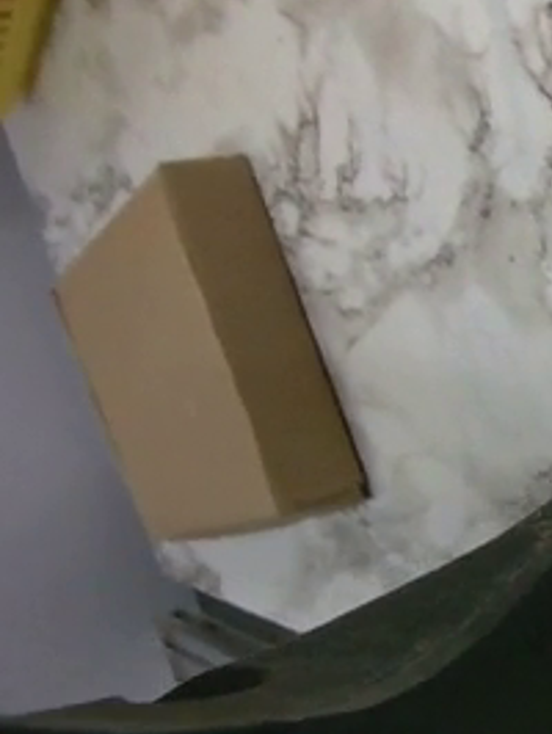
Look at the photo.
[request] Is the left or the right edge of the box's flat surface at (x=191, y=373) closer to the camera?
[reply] right
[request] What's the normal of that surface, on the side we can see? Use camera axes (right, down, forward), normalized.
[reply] x=-0.91, y=0.28, z=-0.32
